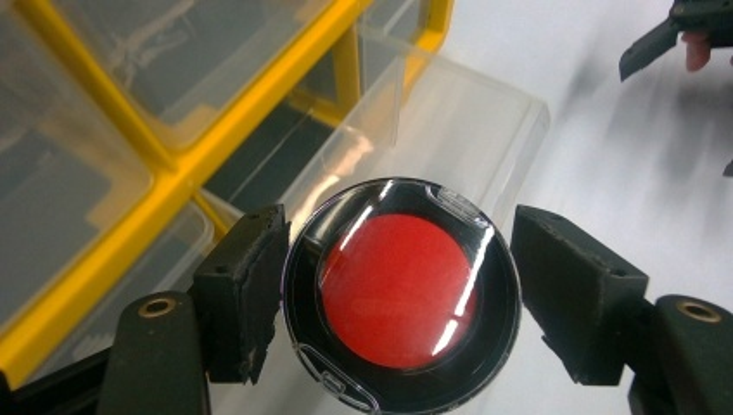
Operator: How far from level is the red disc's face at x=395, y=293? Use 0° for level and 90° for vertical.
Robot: 6 degrees
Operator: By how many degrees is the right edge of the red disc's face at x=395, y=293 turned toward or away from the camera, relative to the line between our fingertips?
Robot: 0 degrees
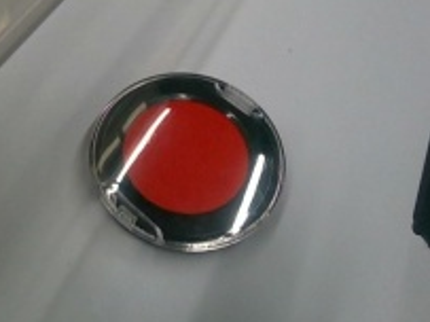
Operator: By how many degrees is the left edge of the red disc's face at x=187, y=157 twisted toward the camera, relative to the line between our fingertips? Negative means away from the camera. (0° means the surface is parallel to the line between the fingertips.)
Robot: 4
